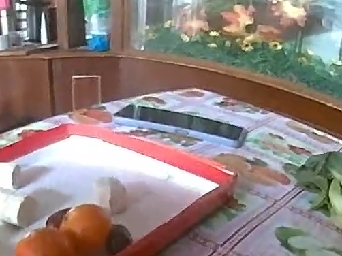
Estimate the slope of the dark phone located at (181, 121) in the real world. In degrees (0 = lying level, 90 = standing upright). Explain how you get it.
Ends: right (244, 137); left (116, 109)
Axis, left to right (right, down, forward): x=0.95, y=0.20, z=-0.24
Up: x=0.11, y=-0.95, z=-0.29
Result: 1 degree.
